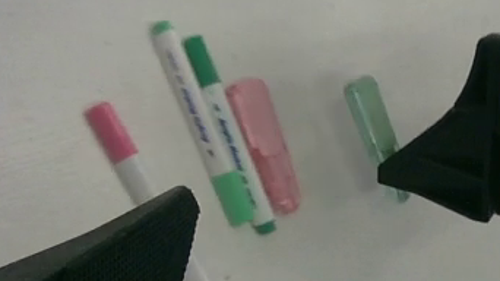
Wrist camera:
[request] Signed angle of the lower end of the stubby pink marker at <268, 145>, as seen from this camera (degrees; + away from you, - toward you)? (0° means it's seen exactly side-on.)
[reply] -1
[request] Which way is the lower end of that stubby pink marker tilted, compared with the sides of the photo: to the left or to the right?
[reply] Right.
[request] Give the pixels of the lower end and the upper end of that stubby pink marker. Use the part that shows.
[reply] <290, 212> and <246, 78>
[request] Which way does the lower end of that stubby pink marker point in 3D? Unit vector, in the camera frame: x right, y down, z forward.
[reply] (0.30, 0.95, -0.03)
